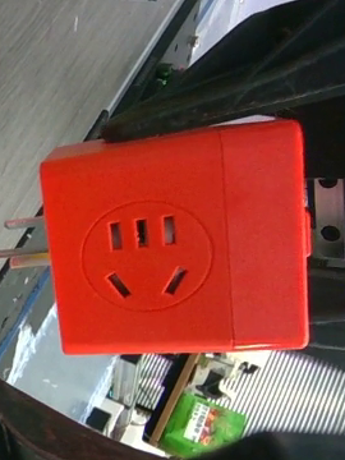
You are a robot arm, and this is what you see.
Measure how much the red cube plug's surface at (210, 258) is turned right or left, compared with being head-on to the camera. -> 7° right.
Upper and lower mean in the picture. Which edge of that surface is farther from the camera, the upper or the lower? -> The lower edge.
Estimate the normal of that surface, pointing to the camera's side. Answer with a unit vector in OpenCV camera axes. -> [0.07, 0.21, -0.98]
